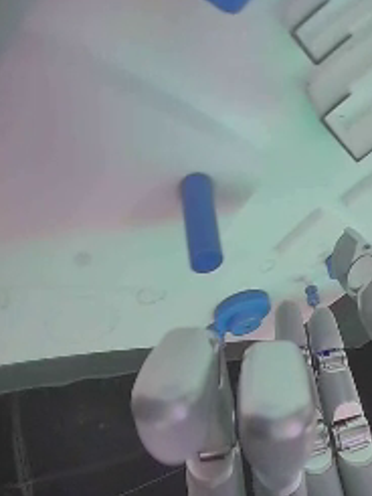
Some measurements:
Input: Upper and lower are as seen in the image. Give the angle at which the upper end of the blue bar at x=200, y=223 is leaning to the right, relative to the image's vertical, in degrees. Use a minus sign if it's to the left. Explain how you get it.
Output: Ends: upper x=195, y=173; lower x=208, y=272
Result: -7
